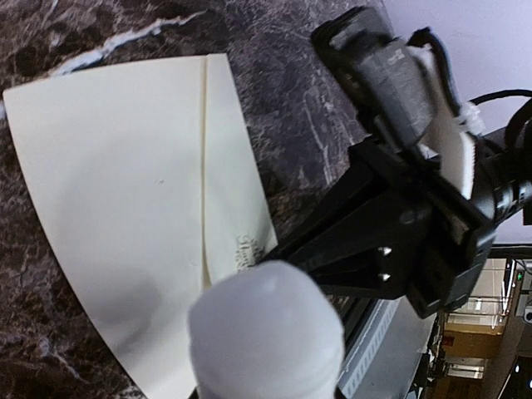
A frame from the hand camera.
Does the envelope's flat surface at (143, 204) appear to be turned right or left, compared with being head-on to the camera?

right

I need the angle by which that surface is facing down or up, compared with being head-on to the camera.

2° up

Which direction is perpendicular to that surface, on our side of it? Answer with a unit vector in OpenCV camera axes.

x=0.74, y=-0.05, z=-0.67

